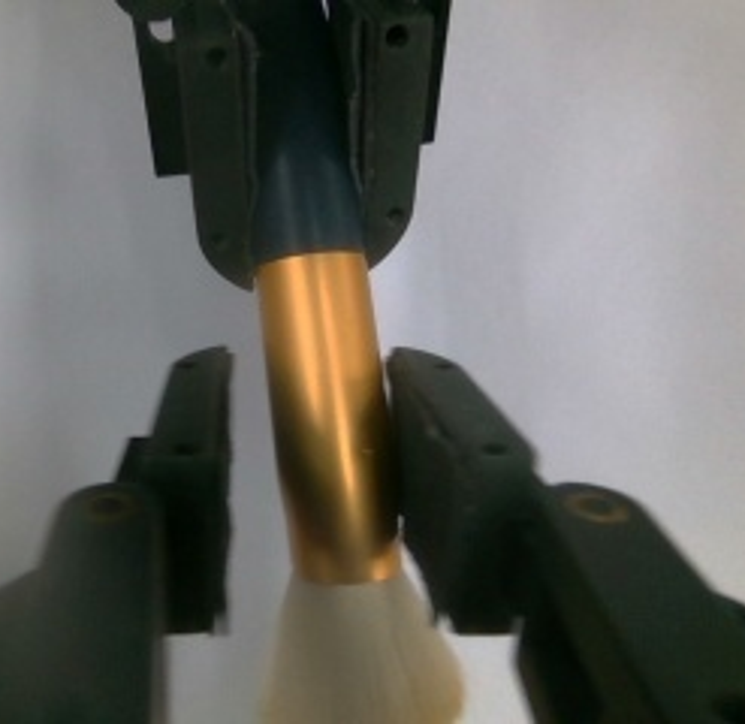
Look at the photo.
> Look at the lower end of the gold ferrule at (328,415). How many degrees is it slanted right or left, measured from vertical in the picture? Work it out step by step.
Ends: lower (344,583); upper (312,254)
Result: Right by 6 degrees.
